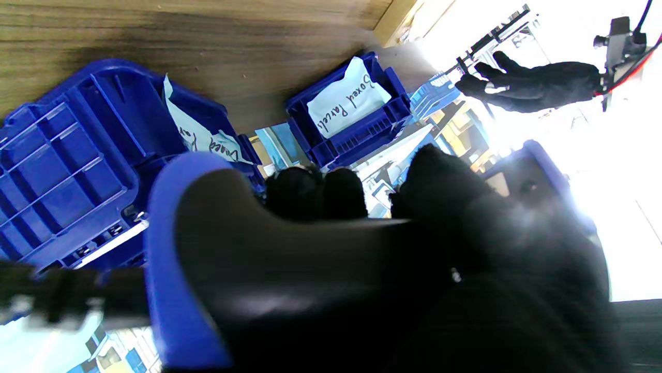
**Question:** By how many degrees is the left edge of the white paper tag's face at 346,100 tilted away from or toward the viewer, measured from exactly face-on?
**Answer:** 3 deg away.

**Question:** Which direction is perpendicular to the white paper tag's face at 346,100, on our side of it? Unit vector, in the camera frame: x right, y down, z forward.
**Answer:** (-0.11, 0.16, -0.98)

